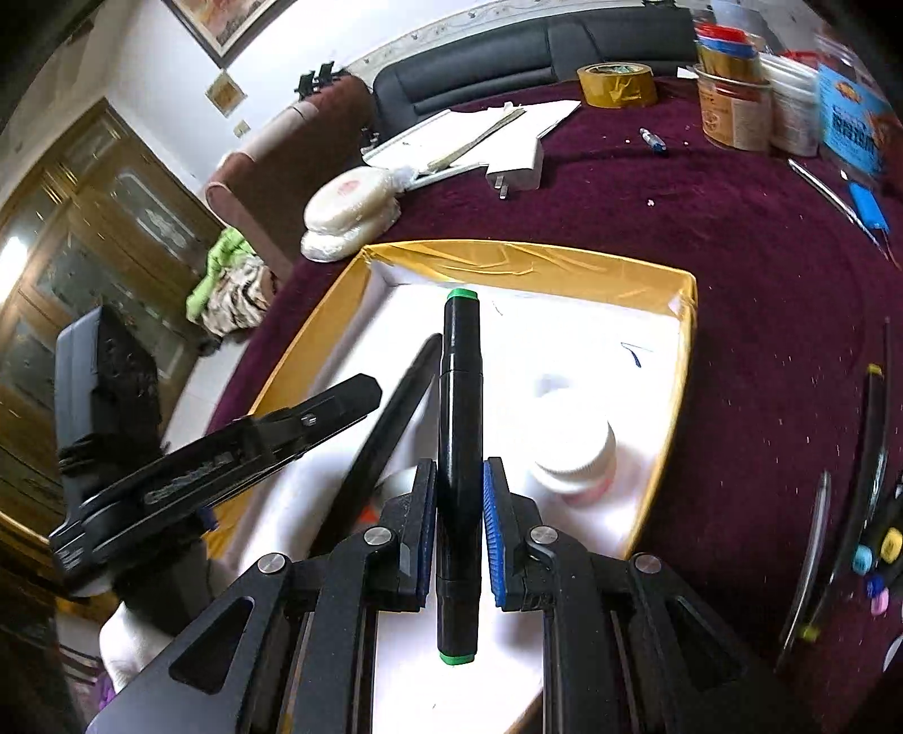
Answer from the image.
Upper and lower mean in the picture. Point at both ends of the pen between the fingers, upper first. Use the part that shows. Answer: (463, 288) and (456, 664)
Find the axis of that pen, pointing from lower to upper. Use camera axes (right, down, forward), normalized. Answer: (0.02, -0.93, 0.36)
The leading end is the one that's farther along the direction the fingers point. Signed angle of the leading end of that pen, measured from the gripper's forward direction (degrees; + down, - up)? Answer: -56
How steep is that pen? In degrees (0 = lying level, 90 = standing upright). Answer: 10°
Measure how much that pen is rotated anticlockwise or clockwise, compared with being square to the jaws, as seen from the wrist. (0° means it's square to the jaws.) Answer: clockwise by 1°
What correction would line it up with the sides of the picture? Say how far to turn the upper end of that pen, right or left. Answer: turn it left by 1°
